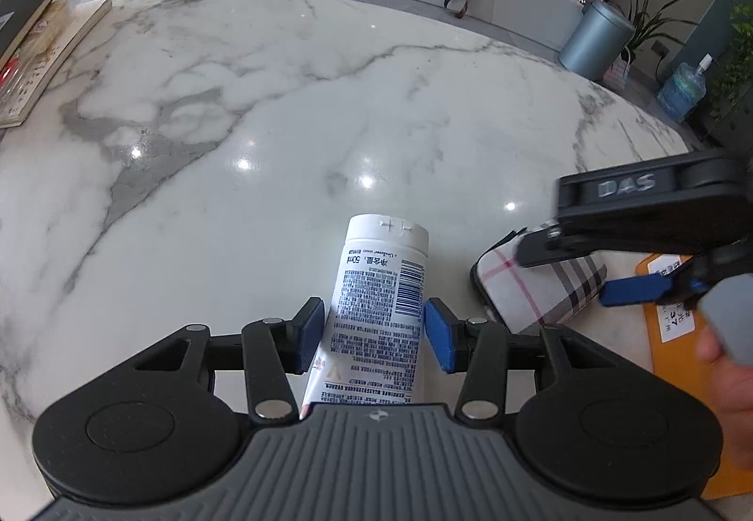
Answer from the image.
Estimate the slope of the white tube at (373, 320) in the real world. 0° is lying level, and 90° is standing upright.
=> 11°
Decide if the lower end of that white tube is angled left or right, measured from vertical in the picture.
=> left
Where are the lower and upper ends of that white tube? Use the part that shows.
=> (352, 422) and (394, 217)
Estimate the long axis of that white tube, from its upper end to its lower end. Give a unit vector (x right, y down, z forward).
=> x=-0.19, y=0.94, z=-0.28
